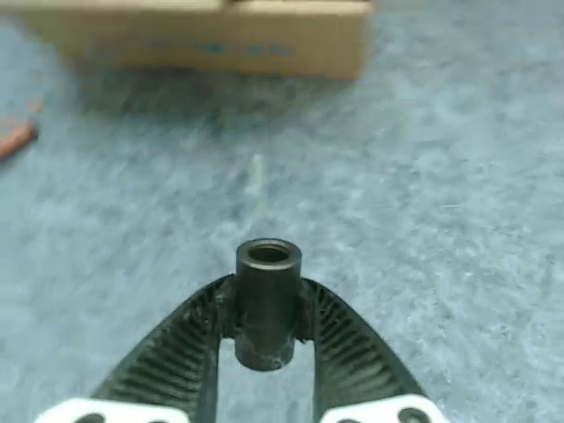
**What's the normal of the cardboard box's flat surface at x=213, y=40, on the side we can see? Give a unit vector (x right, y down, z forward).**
x=-0.09, y=0.99, z=-0.09

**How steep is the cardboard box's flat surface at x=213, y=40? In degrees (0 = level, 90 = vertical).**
89°.

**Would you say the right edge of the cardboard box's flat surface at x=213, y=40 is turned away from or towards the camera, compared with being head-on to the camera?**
Towards.

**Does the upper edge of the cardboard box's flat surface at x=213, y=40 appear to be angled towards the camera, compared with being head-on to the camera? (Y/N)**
Y

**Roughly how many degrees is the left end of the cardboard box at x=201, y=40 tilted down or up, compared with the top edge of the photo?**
2° up.

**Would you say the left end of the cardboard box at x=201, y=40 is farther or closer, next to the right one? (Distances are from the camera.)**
Farther.

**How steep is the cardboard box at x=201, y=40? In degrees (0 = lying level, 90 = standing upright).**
1°.

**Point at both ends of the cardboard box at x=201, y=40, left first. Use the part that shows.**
x=4, y=33 and x=368, y=48

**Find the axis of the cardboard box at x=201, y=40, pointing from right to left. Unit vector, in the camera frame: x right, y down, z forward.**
x=-0.99, y=-0.08, z=0.12

